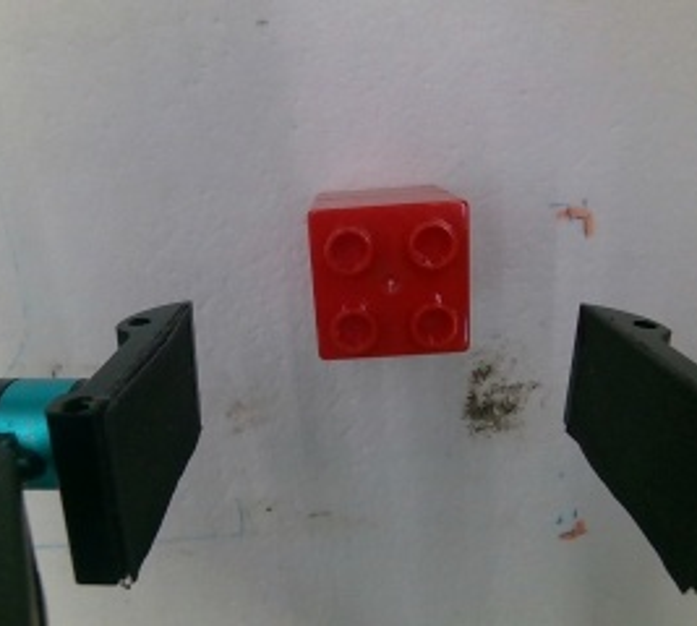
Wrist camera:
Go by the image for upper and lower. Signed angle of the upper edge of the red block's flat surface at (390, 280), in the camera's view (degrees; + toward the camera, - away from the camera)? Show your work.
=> Normal (right, down, forward): (0.02, 0.21, -0.98)
Result: 9
